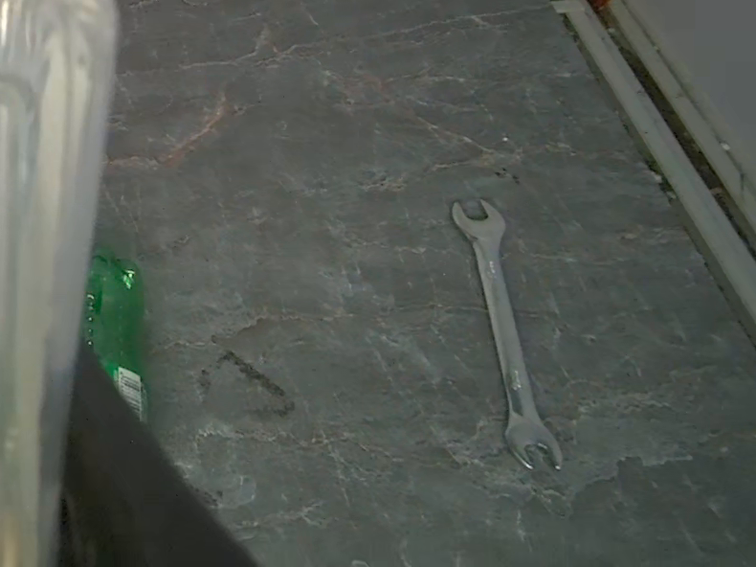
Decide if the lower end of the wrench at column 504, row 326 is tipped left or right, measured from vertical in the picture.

Right

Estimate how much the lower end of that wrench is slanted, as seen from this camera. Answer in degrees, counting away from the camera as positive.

-21

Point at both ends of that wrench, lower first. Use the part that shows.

column 538, row 472 and column 474, row 198

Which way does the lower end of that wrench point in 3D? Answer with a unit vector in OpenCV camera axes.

x=0.00, y=0.93, z=-0.37

